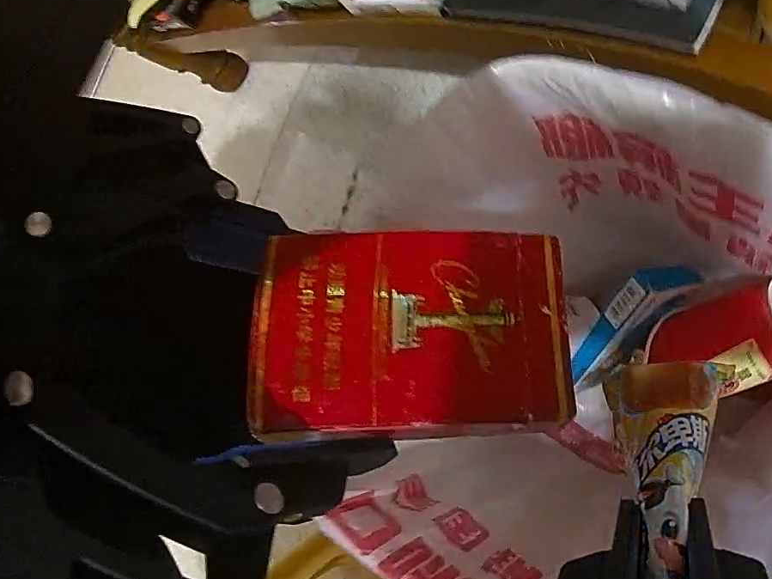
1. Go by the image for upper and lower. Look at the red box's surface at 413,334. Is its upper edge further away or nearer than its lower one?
Further away
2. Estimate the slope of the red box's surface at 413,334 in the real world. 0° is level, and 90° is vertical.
34°
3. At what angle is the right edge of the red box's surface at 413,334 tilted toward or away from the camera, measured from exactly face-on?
3° toward the camera
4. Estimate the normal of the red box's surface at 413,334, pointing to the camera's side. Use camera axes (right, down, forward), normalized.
x=-0.09, y=-0.42, z=-0.90
